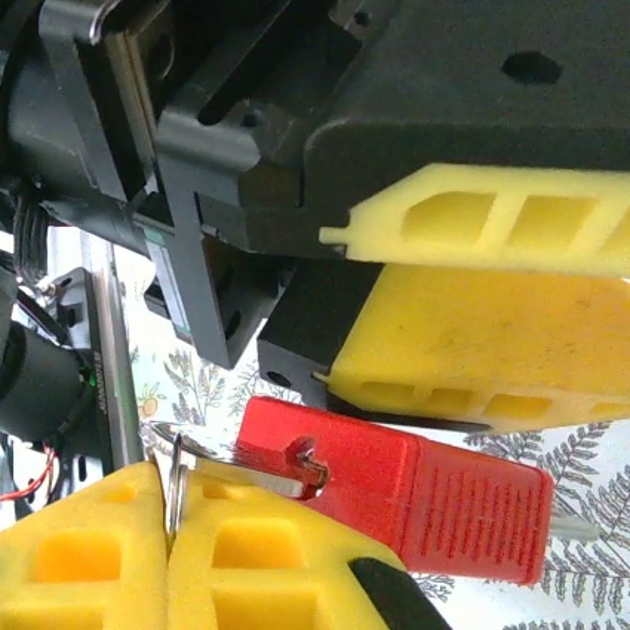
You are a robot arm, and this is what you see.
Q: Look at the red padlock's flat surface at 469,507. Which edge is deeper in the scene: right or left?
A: The right edge.
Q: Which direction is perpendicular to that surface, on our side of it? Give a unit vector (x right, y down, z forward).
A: (0.68, 0.03, -0.73)
